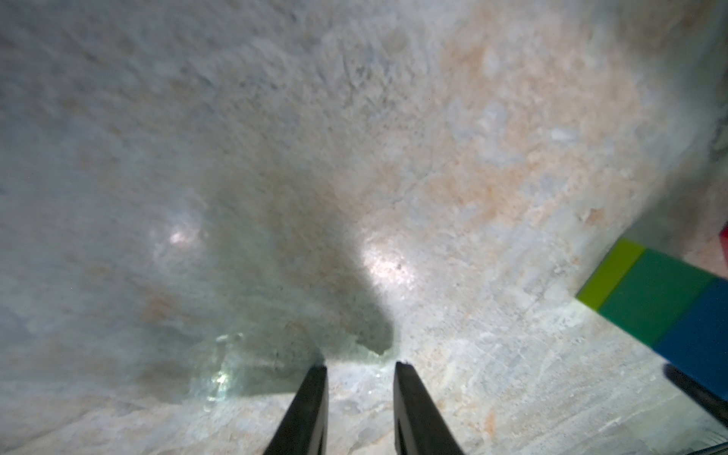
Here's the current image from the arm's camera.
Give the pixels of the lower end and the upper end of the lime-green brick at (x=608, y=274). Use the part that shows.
(x=586, y=305) and (x=632, y=242)
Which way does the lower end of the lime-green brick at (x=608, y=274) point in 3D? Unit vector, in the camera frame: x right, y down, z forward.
x=-0.42, y=0.88, z=0.23
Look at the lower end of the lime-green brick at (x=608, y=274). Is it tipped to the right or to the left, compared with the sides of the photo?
Left.
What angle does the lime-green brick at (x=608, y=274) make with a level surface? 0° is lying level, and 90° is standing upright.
2 degrees.
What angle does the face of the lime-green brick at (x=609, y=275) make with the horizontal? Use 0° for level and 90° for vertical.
62 degrees.
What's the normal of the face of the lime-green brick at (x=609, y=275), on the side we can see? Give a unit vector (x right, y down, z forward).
x=-0.63, y=-0.09, z=-0.77
